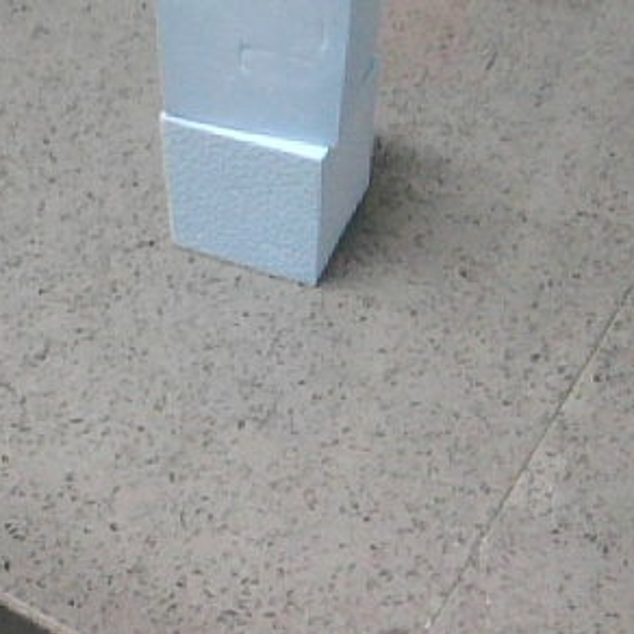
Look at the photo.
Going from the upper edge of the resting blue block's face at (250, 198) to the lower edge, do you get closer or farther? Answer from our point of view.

farther

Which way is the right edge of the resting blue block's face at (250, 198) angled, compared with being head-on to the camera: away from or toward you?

toward

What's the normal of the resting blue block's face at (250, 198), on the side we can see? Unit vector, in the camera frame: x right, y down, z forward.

[-0.37, 0.67, -0.64]

